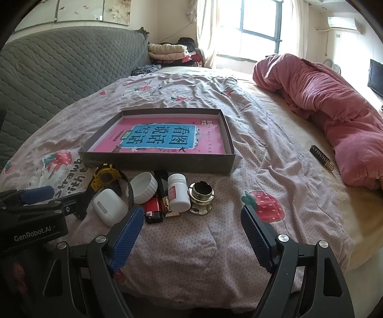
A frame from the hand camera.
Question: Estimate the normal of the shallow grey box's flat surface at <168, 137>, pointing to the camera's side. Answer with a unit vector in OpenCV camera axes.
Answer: (0.01, -0.79, -0.61)

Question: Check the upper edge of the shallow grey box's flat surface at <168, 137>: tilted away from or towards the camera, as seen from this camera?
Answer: away from the camera

